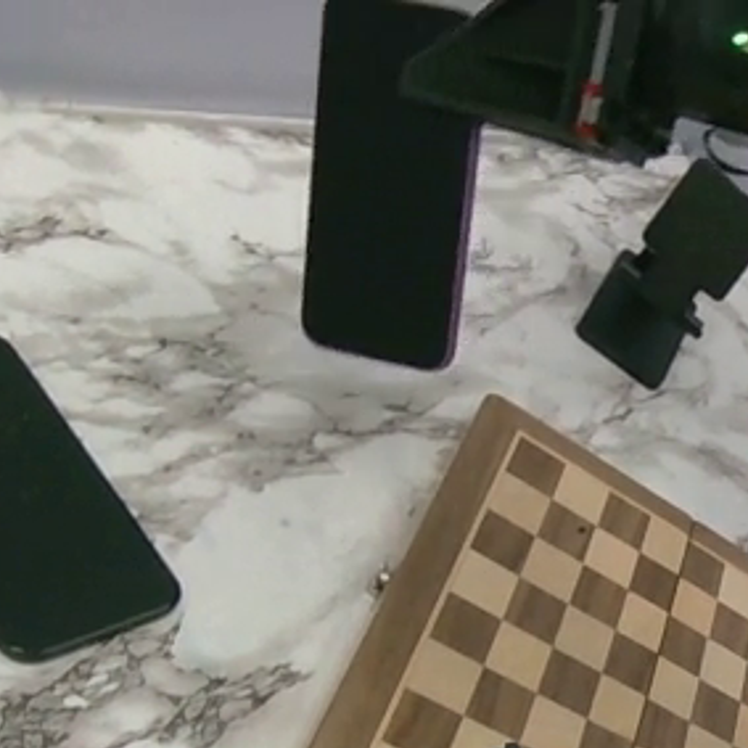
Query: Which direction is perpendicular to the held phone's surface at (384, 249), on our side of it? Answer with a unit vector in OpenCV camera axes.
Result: [0.00, -0.28, -0.96]
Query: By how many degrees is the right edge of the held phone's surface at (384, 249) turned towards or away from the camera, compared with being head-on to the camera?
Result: away by 1°
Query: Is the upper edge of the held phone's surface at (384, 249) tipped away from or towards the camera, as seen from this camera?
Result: away
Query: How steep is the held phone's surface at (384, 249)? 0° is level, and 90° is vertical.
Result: 32°
